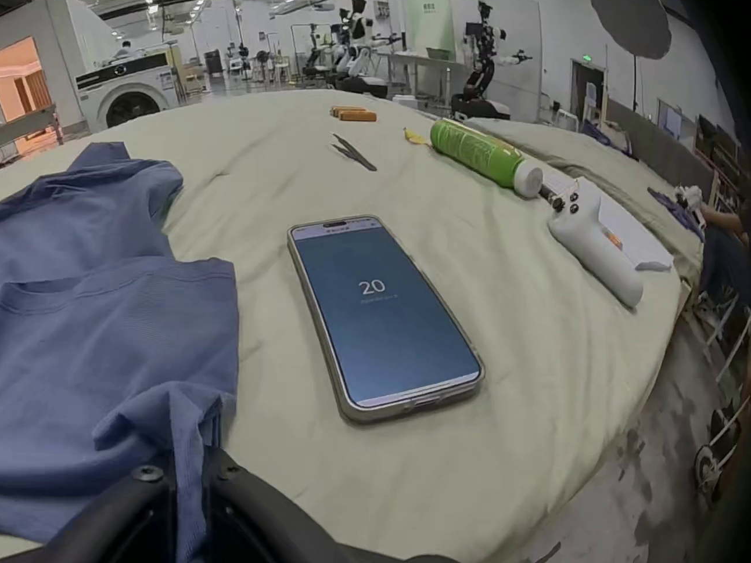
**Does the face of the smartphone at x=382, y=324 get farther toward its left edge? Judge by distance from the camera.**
no

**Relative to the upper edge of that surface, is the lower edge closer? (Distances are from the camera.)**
yes

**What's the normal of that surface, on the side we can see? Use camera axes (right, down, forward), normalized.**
(0.16, -0.77, -0.61)

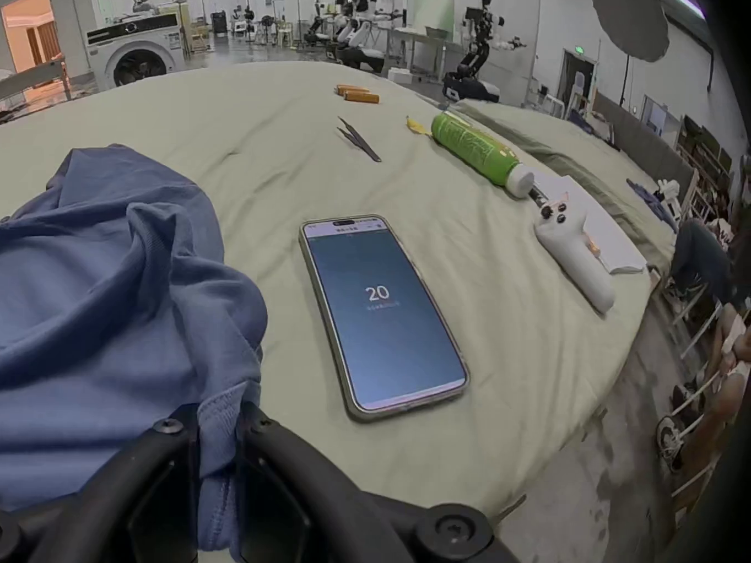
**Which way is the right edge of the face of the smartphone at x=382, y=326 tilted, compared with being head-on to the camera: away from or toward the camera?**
away

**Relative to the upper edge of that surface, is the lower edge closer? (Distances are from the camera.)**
yes

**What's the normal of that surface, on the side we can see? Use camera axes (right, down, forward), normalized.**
(0.26, -0.67, -0.70)

